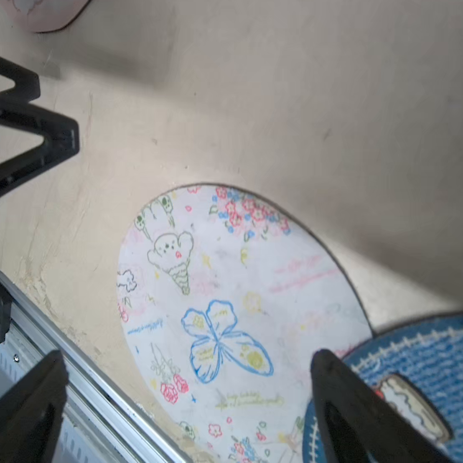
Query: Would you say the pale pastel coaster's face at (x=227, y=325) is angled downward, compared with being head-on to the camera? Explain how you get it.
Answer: Normal (right, down, forward): (-0.39, 0.24, -0.89)
Result: yes
